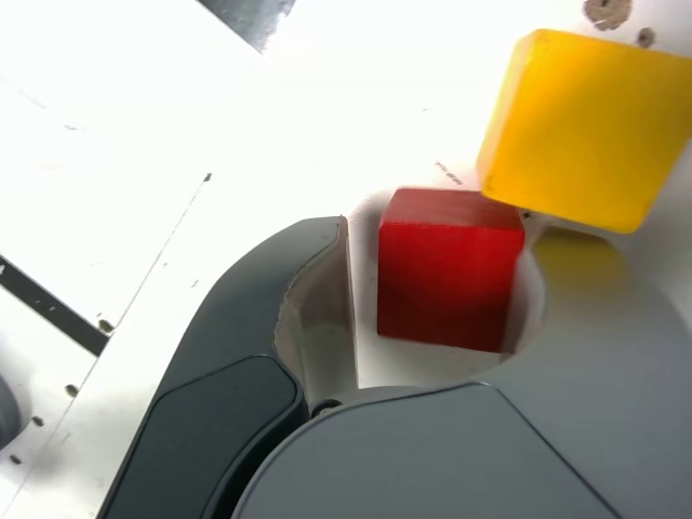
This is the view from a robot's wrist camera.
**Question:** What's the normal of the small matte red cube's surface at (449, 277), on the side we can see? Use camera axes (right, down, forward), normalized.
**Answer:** x=-0.28, y=0.38, z=-0.88

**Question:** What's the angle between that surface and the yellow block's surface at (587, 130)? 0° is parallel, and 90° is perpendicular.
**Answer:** 5 degrees.

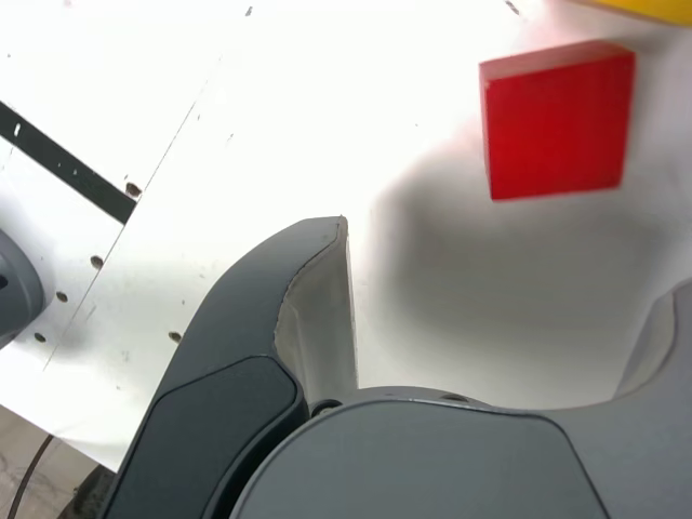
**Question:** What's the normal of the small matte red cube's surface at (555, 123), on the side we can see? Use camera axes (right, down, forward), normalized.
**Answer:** x=-0.19, y=0.52, z=-0.83

